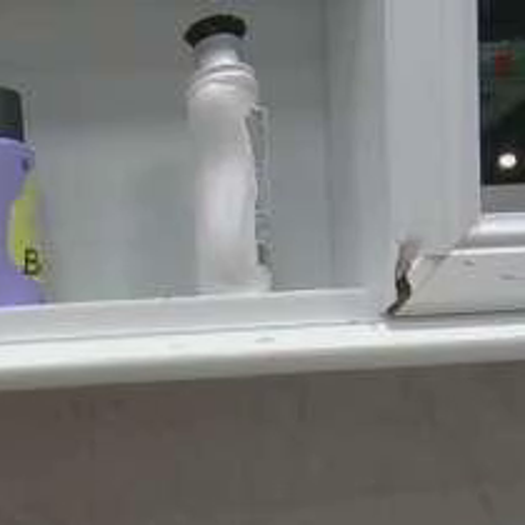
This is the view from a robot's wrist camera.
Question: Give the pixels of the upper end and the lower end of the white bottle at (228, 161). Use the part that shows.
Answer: (217, 15) and (239, 294)

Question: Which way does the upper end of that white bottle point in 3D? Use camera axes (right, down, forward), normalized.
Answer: [-0.10, -0.96, 0.26]

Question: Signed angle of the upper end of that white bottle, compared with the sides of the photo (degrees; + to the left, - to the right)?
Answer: 4

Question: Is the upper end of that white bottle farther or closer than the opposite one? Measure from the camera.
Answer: Farther

